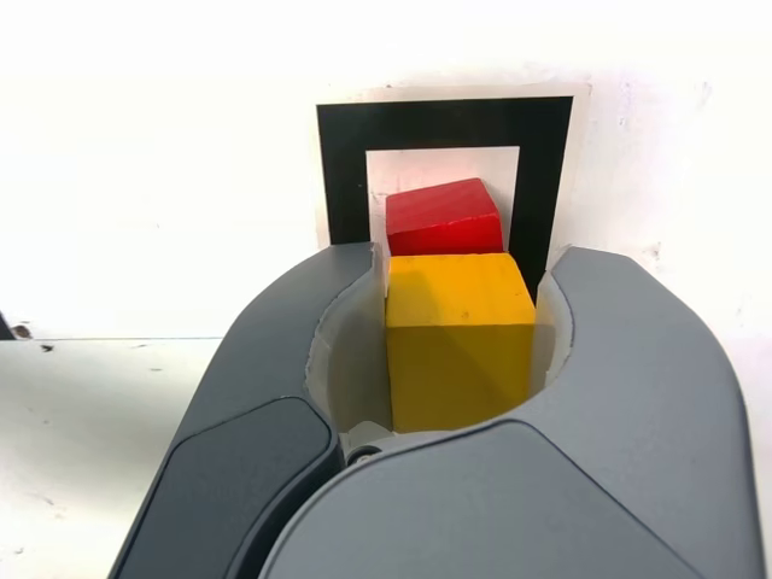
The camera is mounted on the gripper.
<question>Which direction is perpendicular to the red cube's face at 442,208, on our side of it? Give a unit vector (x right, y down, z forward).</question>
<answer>(-0.22, -0.83, -0.52)</answer>
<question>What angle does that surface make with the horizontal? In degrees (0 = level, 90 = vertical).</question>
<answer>89°.</answer>
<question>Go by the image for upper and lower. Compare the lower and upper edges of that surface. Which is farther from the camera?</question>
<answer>Upper.</answer>
